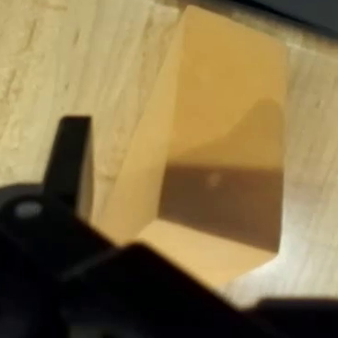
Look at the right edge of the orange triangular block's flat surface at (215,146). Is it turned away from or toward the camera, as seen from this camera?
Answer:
away
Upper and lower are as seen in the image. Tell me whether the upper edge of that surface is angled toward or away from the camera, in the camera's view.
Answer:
away
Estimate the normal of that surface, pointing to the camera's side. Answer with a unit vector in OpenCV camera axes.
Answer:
(0.36, -0.36, -0.86)
